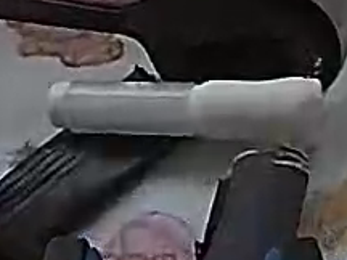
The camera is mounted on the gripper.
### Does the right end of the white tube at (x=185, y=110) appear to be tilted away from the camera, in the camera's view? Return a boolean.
false

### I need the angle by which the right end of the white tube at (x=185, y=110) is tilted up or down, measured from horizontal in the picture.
2° down

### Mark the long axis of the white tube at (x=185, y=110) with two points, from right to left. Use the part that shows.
(x=323, y=115) and (x=47, y=105)

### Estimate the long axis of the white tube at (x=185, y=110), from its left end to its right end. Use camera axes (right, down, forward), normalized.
(0.94, 0.04, -0.34)

